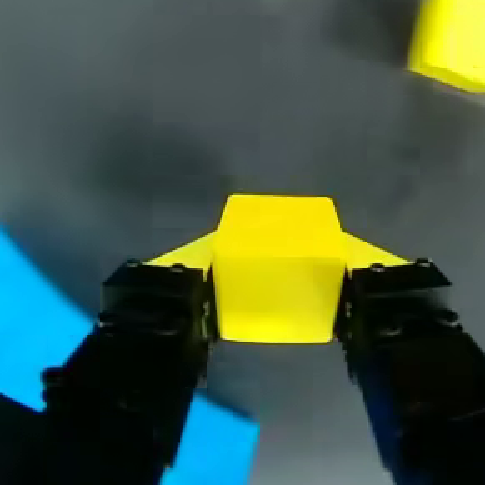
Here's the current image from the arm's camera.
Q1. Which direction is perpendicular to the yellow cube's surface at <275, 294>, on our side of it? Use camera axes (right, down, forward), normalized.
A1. (-0.14, 0.52, -0.84)

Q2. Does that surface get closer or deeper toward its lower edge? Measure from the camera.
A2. Deeper

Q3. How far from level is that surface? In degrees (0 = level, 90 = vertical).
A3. 9 degrees

